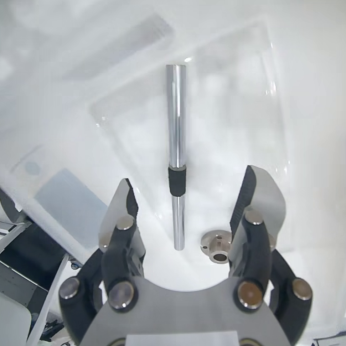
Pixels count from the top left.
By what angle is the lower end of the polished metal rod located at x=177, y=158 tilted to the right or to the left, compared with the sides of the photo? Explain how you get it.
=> Ends: lower x=178, y=250; upper x=176, y=64
Result: 1 deg to the right
